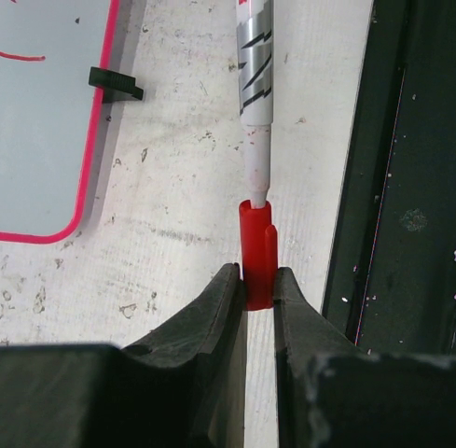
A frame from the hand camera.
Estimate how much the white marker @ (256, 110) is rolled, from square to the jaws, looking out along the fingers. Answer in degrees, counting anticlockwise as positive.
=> 0
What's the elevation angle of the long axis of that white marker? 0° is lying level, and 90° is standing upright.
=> 35 degrees
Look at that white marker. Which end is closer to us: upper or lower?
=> upper
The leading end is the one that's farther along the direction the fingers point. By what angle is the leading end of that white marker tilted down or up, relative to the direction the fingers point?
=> 72 degrees up
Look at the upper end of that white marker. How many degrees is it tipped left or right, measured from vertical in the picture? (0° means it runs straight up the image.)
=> 1 degree left
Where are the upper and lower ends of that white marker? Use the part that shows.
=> (254, 0) and (259, 207)
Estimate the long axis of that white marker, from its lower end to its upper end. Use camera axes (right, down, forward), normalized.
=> x=-0.06, y=-0.85, z=-0.52
